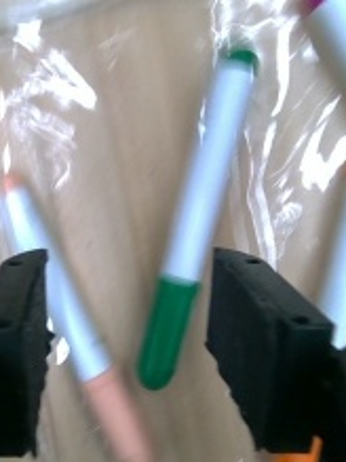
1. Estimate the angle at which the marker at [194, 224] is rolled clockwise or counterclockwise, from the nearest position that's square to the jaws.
14 degrees clockwise
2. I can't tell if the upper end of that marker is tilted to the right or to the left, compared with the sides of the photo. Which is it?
to the right
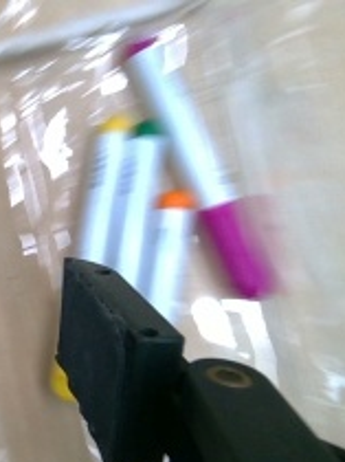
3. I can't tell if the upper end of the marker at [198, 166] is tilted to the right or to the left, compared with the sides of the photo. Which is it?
to the left
